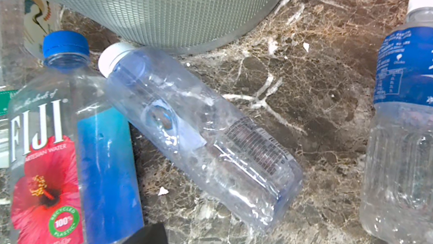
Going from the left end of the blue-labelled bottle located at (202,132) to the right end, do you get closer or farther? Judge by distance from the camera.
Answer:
Closer
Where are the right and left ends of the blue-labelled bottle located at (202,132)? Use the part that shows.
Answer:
(287,208) and (106,48)
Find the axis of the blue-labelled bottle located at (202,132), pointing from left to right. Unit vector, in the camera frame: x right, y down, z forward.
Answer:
x=0.70, y=0.58, z=-0.42
